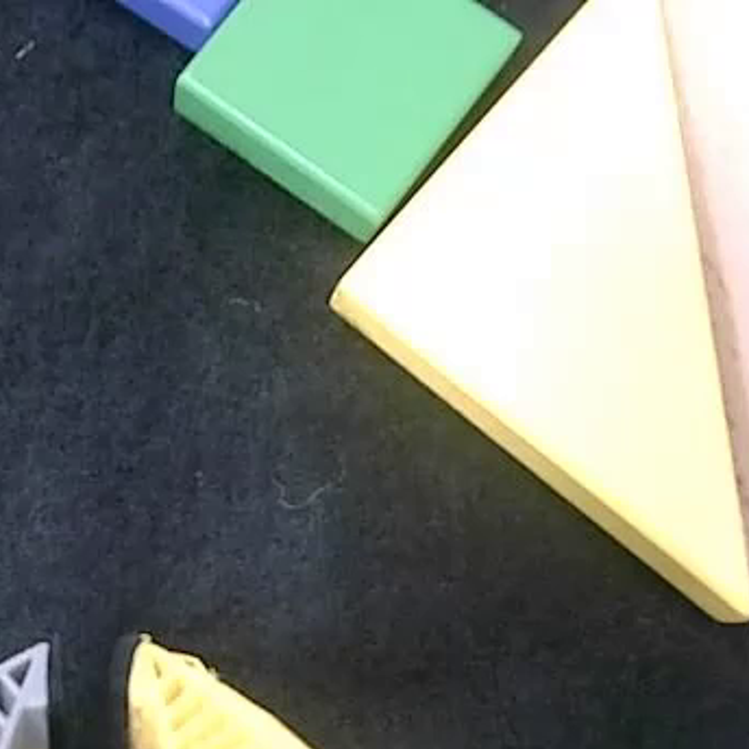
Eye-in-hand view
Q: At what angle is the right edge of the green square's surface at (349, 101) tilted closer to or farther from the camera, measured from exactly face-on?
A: Farther by 12°.
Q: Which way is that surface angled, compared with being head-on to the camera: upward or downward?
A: Up.
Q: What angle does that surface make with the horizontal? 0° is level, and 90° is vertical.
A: 2°.
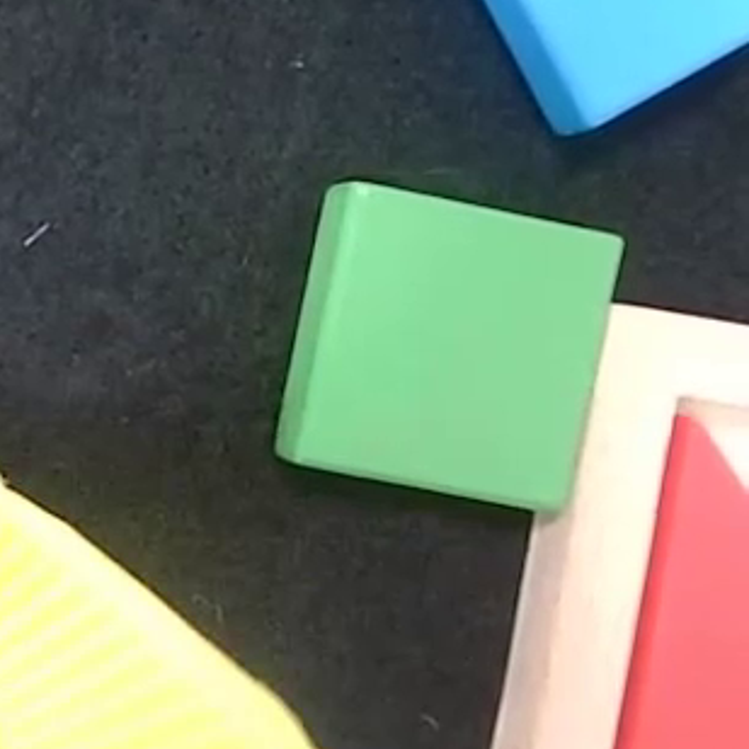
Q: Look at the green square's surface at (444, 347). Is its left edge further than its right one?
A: No.
